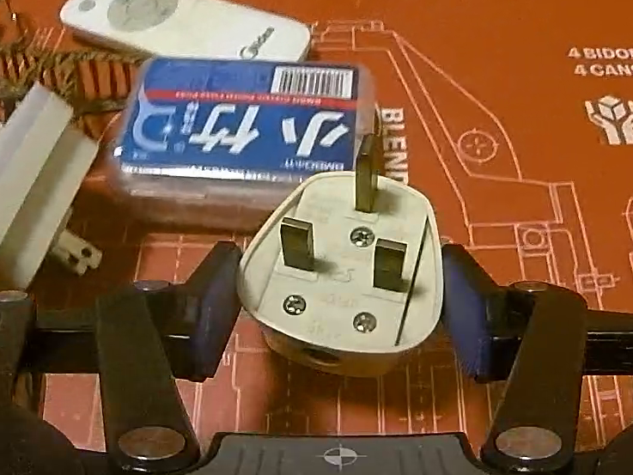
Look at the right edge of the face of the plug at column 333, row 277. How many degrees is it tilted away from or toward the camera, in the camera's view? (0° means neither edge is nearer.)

2 deg toward.

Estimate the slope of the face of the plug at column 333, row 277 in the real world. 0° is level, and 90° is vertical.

10 deg.

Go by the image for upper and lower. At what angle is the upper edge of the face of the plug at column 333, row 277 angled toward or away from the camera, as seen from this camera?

37 deg away.

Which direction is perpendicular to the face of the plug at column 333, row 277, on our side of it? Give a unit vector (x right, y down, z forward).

[-0.05, -0.64, -0.76]

